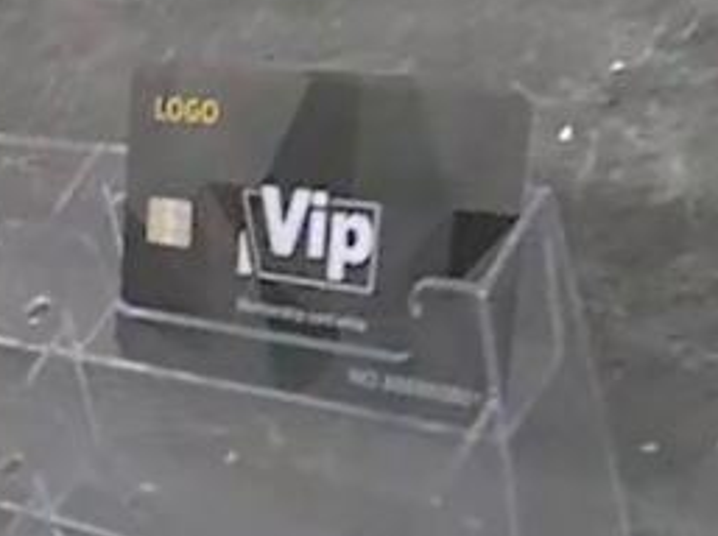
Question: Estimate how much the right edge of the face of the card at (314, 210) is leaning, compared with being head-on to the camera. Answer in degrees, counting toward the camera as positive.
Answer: 35

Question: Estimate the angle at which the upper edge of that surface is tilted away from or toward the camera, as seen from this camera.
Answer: 5 degrees toward

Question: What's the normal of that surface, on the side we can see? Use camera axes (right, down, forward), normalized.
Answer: x=-0.55, y=0.09, z=-0.83

